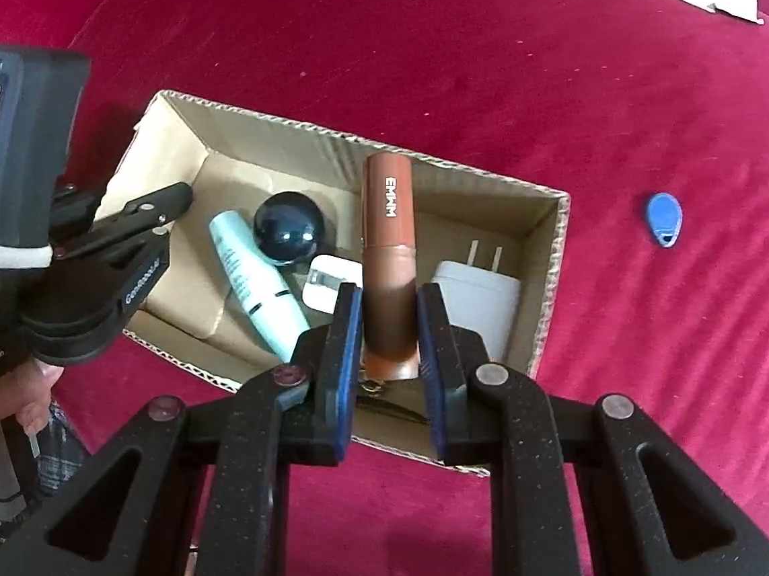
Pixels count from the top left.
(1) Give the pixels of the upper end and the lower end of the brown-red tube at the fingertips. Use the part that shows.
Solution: (388, 152) and (392, 380)
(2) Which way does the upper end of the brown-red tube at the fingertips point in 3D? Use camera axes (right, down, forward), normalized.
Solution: x=-0.01, y=-1.00, z=0.06
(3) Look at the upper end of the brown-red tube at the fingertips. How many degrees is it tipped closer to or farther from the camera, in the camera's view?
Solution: farther by 7 degrees
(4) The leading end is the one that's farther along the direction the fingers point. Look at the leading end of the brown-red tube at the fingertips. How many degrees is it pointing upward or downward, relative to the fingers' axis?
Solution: up by 58 degrees
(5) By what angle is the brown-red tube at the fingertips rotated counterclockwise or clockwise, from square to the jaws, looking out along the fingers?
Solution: CCW by 1 degree
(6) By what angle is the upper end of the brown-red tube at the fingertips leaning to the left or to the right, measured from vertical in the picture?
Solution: left by 1 degree
